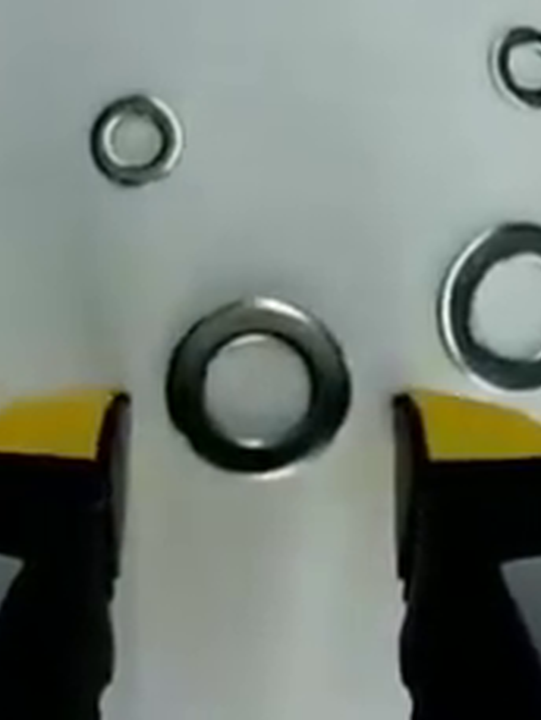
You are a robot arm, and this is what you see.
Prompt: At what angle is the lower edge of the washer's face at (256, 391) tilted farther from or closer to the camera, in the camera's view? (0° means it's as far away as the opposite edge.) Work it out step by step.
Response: Normal (right, down, forward): (0.02, 0.09, -1.00)
Result: farther from the camera by 8°

